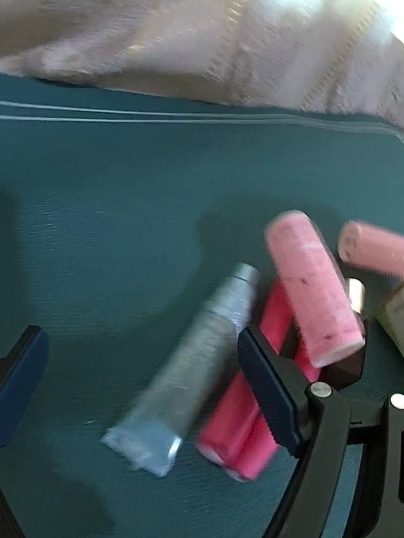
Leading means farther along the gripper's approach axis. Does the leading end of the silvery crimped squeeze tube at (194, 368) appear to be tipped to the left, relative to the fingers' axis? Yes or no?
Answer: no
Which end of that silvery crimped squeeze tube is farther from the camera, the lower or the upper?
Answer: upper
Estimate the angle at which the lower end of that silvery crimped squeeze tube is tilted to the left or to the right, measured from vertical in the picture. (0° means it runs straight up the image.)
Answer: 31° left
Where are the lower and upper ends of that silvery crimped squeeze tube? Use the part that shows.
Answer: (130, 465) and (249, 265)
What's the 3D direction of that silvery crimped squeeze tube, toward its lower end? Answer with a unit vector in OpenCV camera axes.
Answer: (-0.44, 0.72, -0.54)
